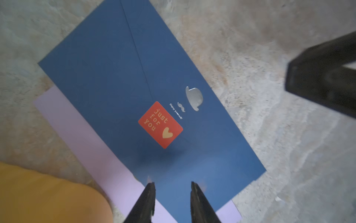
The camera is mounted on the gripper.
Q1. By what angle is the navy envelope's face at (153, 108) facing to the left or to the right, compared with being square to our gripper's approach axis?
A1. to the right by 3°

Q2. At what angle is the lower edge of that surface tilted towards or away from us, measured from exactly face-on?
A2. away from us by 5°

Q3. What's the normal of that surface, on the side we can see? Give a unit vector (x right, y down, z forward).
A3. (0.08, 0.11, -0.99)

